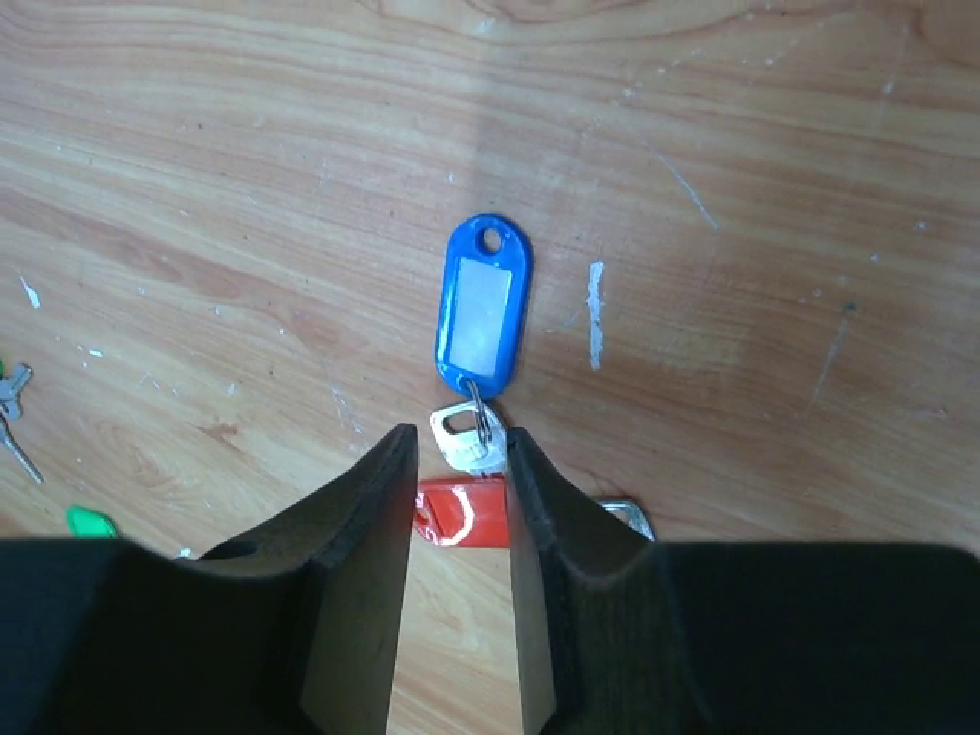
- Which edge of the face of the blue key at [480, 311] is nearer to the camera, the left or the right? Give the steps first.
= Normal (right, down, forward): (-0.44, 0.33, -0.84)
Result: the right edge
